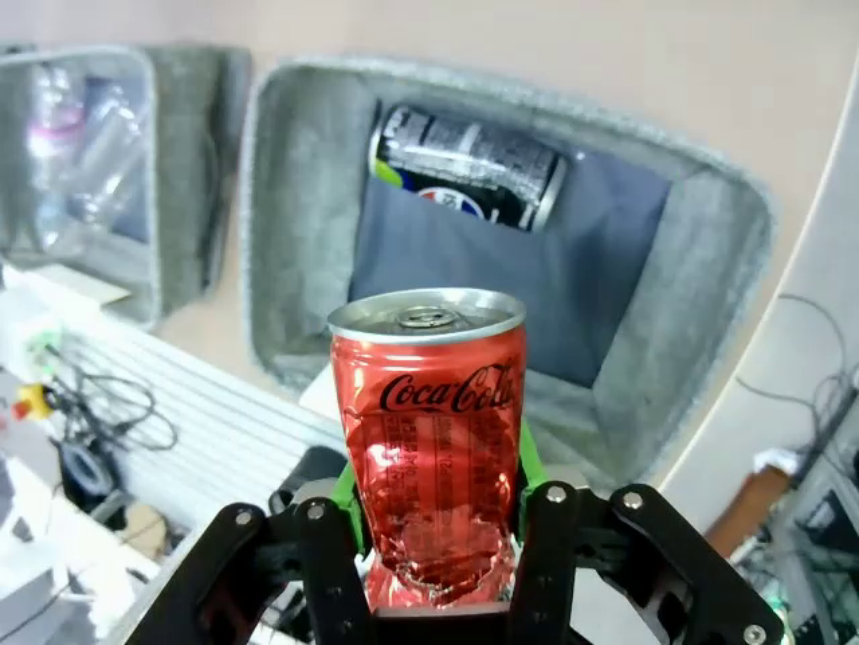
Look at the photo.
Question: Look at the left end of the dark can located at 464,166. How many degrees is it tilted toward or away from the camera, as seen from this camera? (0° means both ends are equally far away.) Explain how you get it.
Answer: Ends: left 371,137; right 555,200
Axis, right to left (right, down, forward): x=-0.93, y=-0.35, z=0.07
Result: 7 degrees away.

